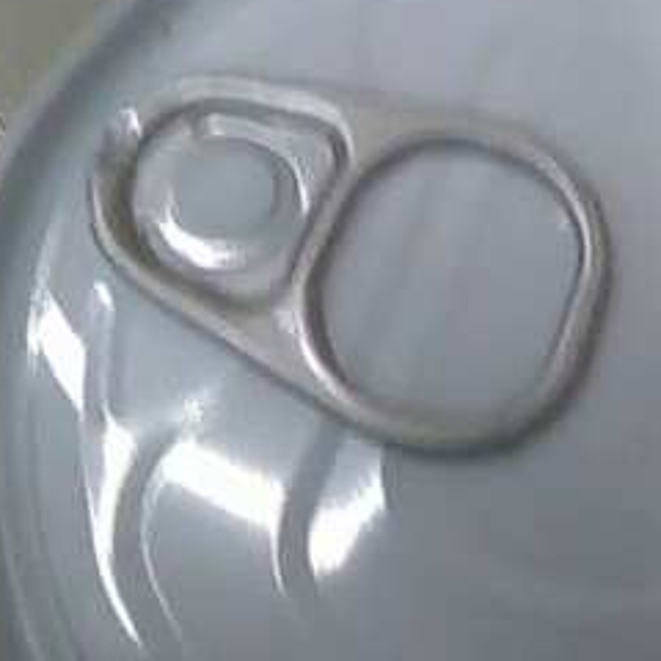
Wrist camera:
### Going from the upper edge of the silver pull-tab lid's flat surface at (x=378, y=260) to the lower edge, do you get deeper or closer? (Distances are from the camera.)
Closer

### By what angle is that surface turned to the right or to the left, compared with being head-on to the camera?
To the left by 7°

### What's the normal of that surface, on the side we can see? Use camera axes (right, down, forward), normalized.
(-0.16, -0.23, -0.96)

